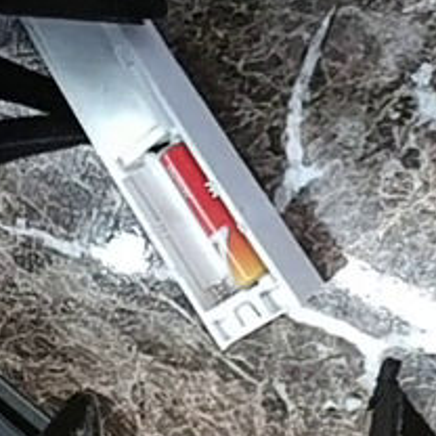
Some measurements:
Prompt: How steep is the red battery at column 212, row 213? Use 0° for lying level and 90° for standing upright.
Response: 2 degrees

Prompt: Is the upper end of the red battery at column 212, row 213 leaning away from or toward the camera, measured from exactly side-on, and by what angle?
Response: Away by 3 degrees

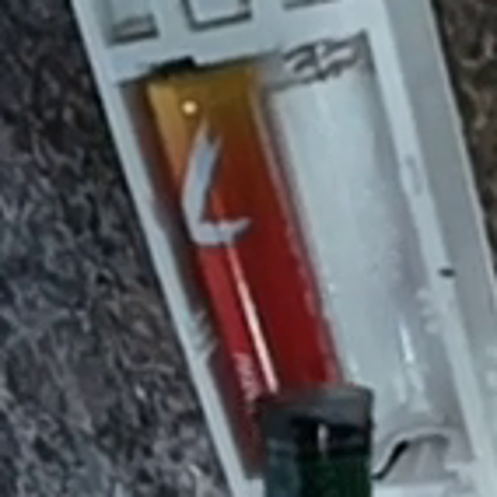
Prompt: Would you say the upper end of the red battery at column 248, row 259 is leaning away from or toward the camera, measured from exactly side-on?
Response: Toward

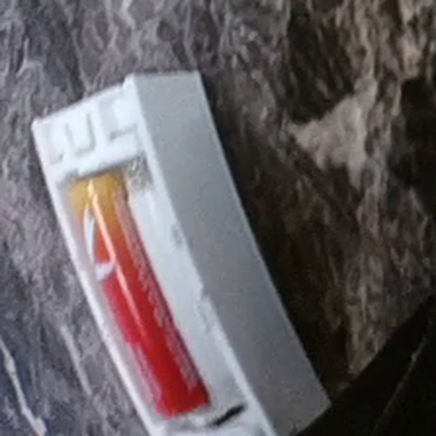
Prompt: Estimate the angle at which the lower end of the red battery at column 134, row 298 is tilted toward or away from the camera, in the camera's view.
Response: Away by 8 degrees

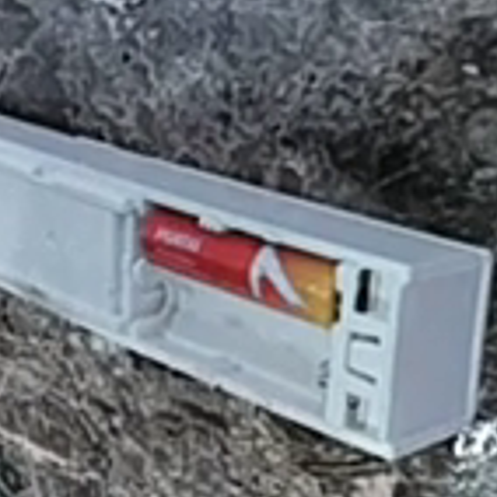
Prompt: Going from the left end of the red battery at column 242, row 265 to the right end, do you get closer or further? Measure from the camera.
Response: Closer

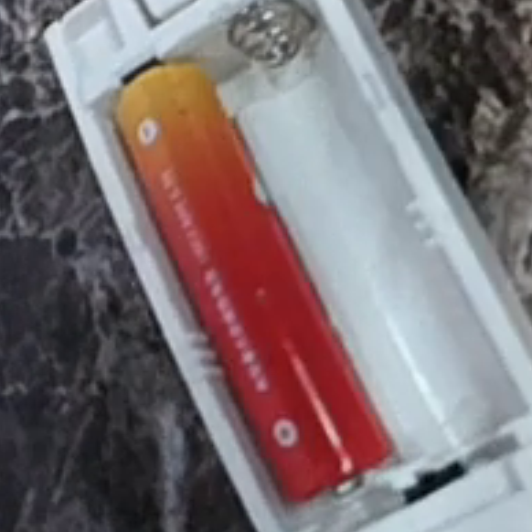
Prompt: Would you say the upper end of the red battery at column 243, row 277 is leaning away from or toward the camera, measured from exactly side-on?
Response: Away

